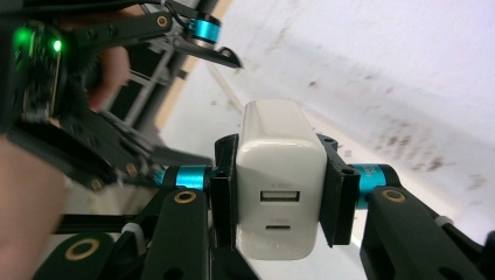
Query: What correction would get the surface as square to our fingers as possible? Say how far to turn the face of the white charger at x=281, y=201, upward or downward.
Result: Turn it 2 deg upward.
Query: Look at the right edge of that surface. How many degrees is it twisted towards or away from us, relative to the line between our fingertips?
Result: 0 deg.
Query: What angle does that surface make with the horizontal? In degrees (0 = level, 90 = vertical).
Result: 53 deg.
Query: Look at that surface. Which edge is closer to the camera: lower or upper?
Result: The upper edge.
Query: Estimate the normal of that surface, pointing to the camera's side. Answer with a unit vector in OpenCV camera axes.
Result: [0.01, 0.34, -0.94]
